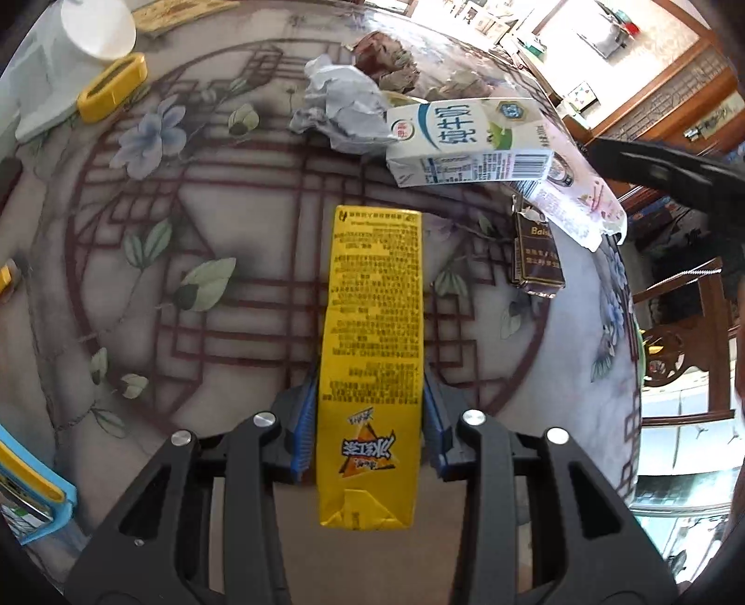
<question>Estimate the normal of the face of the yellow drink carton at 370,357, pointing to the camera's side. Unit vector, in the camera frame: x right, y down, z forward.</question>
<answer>x=-0.03, y=-0.25, z=-0.97</answer>
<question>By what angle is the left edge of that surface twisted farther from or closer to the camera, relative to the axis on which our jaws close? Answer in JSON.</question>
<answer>{"direction": "farther", "degrees": 3}</answer>
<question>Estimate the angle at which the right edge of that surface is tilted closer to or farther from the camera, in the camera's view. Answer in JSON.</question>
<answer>{"direction": "closer", "degrees": 2}</answer>
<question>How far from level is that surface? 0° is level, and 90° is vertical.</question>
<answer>20°</answer>
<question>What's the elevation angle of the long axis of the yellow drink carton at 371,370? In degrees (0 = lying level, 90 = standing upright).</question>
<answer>2°</answer>
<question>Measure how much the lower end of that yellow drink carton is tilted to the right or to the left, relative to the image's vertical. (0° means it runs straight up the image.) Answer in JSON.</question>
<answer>{"direction": "left", "degrees": 2}</answer>
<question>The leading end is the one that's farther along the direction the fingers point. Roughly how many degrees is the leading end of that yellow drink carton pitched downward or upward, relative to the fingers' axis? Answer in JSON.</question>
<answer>{"direction": "up", "degrees": 59}</answer>
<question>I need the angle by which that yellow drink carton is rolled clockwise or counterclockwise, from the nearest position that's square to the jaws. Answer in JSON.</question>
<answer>{"direction": "CW", "degrees": 2}</answer>
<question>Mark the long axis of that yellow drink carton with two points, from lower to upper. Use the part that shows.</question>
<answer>365,531 and 376,205</answer>
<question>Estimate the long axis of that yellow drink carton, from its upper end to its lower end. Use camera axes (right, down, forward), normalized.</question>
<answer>x=-0.03, y=0.97, z=-0.24</answer>
